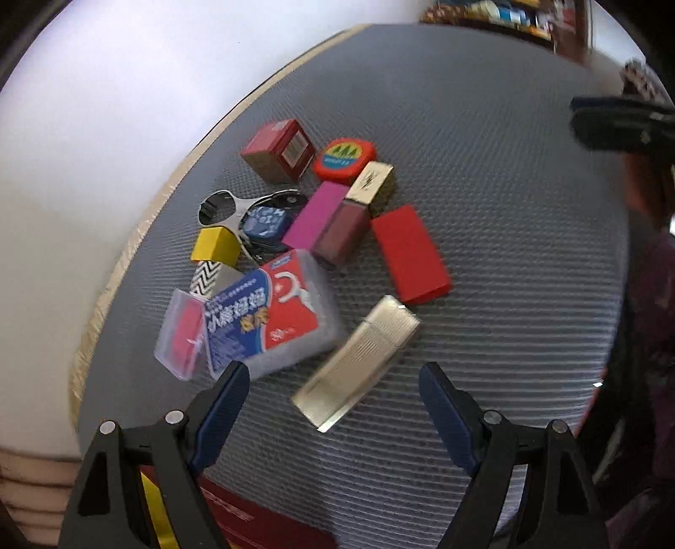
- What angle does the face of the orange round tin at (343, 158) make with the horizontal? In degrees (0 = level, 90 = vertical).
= 1 degree
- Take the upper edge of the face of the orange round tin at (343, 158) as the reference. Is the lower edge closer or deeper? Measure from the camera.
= Closer
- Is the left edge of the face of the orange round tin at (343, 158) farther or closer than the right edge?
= Farther
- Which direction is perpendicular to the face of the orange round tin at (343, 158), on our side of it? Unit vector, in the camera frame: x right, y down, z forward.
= (-0.31, -0.36, -0.88)
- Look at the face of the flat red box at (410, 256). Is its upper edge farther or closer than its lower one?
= Farther
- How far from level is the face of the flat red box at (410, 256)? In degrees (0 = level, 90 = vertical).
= 1 degree
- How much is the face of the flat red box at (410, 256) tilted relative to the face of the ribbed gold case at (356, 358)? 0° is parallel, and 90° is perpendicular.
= 3 degrees
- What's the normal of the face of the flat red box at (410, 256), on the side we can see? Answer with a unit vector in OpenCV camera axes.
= (-0.34, -0.34, -0.88)
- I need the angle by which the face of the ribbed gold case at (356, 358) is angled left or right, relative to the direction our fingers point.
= Left by 21 degrees
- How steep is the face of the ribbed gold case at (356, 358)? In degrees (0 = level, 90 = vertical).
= 3 degrees
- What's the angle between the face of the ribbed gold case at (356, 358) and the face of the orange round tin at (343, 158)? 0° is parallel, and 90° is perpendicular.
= 2 degrees
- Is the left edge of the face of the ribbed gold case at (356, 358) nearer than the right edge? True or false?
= False
